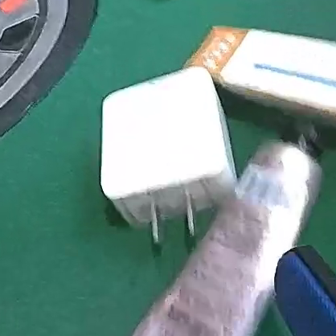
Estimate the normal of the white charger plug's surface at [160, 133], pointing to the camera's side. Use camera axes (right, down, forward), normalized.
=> (-0.29, -0.55, -0.78)
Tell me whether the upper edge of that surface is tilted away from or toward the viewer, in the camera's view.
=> Away
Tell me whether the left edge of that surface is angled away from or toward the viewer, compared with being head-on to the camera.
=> Away
